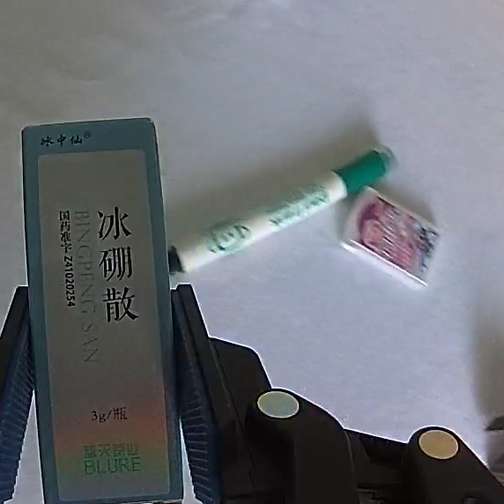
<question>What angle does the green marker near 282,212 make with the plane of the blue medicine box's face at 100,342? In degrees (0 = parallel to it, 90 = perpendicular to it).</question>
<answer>4 degrees</answer>
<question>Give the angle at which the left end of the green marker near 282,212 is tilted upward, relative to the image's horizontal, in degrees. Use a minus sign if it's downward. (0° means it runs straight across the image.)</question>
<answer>-26</answer>
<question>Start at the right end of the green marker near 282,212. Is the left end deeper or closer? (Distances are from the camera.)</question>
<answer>closer</answer>
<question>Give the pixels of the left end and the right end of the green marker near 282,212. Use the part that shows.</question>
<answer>168,266 and 393,155</answer>
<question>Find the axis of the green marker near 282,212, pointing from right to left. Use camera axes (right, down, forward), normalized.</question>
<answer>[-0.87, 0.41, -0.25]</answer>
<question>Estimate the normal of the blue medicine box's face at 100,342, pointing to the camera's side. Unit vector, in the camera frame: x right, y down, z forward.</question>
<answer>[0.28, -0.18, -0.94]</answer>
